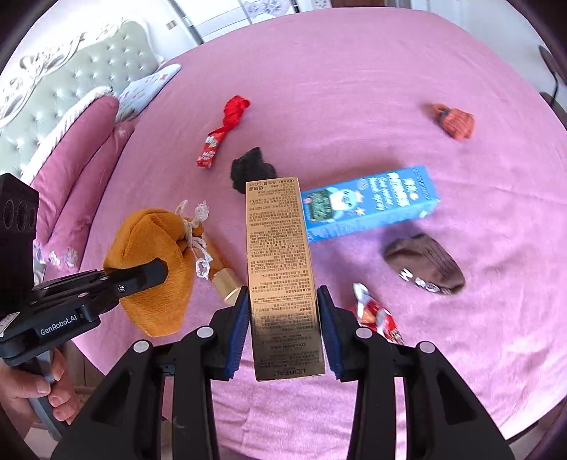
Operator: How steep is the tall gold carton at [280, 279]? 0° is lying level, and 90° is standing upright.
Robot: 1 deg.
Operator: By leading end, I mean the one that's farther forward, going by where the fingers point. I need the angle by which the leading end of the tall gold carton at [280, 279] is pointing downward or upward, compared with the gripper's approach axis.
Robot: 51 deg up.
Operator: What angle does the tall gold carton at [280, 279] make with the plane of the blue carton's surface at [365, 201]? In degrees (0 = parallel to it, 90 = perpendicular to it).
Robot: 5 deg.
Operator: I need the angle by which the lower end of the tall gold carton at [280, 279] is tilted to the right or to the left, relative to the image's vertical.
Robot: 6 deg right.
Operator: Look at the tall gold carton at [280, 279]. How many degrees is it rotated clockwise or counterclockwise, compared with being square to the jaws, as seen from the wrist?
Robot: 7 deg CCW.
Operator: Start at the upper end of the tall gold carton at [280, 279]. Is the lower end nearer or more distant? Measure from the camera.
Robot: Nearer.
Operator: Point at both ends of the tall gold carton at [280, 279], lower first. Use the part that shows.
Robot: [291, 379] and [270, 178]
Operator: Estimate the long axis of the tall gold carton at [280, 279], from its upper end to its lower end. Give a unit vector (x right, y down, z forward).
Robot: [0.10, 0.89, -0.44]
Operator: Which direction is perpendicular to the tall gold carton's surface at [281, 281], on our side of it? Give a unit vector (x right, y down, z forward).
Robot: [-0.08, -0.44, -0.90]
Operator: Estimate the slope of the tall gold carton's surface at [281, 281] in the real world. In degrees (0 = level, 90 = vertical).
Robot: 14 deg.
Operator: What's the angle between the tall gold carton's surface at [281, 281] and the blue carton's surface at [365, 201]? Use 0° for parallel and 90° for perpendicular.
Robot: 16 deg.
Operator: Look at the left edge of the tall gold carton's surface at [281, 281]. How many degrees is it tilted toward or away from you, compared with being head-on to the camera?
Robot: 5 deg away.
